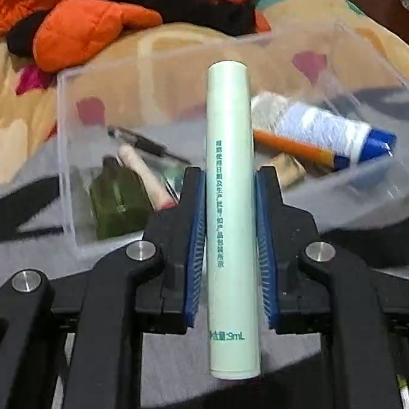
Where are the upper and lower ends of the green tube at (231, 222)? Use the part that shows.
(228, 60) and (234, 380)

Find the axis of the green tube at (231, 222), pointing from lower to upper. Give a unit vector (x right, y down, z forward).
[0.01, -0.97, 0.23]

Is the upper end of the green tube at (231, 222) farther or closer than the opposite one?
farther

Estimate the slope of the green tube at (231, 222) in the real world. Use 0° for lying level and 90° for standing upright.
18 deg

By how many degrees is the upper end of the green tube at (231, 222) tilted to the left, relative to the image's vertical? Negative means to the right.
1

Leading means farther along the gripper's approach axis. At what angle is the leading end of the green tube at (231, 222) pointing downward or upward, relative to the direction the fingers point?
upward by 43 deg

